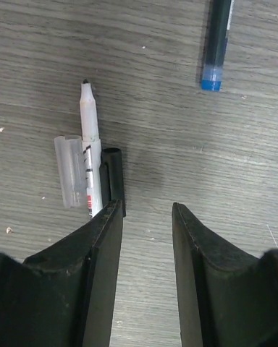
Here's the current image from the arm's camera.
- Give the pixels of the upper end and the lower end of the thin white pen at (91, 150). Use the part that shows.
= (86, 79) and (96, 217)
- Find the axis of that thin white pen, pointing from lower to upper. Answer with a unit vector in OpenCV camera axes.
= (-0.02, -0.95, -0.31)
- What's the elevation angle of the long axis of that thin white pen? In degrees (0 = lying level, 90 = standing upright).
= 4°
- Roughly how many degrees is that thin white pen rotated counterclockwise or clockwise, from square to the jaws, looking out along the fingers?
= 1° counterclockwise
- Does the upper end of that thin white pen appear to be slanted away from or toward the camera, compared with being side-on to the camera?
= toward
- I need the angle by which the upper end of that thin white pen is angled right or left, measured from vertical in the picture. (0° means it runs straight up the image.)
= 4° left
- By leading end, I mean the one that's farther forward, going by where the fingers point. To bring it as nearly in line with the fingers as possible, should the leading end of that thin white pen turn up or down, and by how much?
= turn it 58° down
